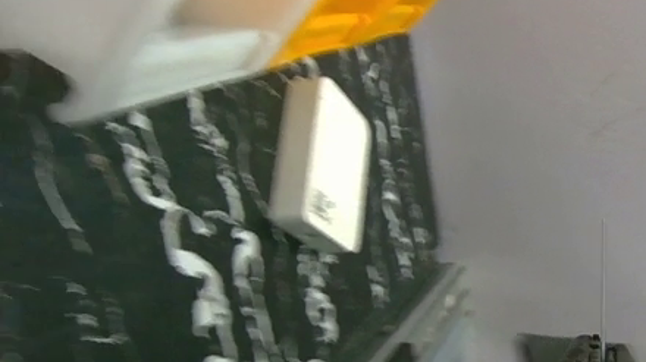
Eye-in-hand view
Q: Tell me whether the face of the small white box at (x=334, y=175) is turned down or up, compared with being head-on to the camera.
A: Up.
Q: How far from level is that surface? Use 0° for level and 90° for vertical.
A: 2°.
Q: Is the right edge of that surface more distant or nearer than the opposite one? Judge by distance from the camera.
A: More distant.
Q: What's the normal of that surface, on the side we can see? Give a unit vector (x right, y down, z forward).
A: (0.87, -0.09, -0.48)
